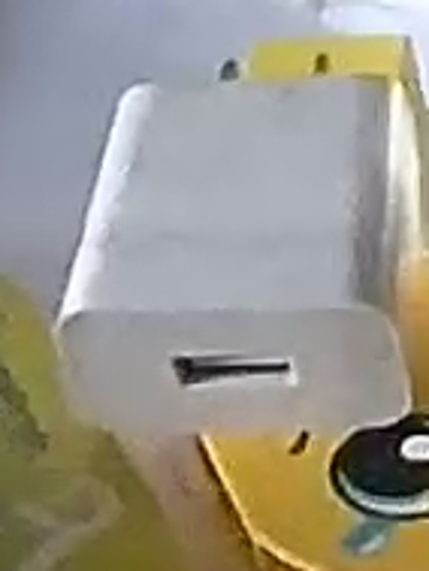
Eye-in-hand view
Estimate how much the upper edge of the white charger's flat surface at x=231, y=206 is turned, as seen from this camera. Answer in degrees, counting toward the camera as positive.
-50

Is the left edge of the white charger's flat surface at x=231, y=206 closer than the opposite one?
no

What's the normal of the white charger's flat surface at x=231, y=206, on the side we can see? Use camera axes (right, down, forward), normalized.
(-0.15, -0.73, -0.66)

